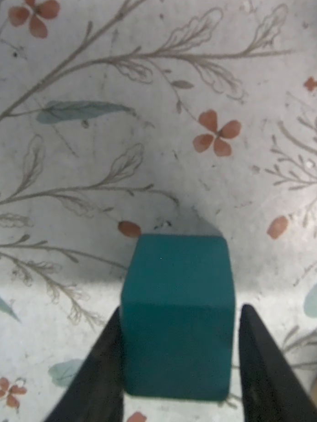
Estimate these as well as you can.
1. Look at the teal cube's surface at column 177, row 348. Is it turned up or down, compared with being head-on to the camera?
down
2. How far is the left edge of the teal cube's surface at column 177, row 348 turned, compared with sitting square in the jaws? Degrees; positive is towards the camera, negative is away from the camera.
-2
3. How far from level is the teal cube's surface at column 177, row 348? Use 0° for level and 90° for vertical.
4 deg
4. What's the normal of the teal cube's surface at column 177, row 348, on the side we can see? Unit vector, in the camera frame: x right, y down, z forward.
[-0.10, 0.39, -0.91]
